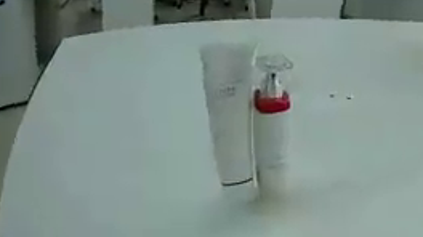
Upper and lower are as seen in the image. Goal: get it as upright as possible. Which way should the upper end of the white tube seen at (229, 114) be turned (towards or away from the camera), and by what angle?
Turn it towards the camera by 3°.

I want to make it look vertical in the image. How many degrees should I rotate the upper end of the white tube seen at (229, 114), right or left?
Turn it right by 5°.

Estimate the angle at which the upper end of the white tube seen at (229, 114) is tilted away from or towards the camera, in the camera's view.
Towards by 28°.

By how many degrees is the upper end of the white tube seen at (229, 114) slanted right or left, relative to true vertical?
Left by 2°.

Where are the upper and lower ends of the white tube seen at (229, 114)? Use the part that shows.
(226, 43) and (238, 184)

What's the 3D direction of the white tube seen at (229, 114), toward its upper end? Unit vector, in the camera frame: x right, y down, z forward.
(-0.11, -0.89, -0.45)

